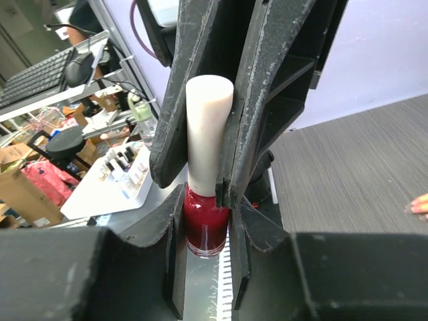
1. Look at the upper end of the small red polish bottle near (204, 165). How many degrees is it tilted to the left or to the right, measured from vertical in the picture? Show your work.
Ends: upper (207, 74); lower (202, 257)
Result: 2° right
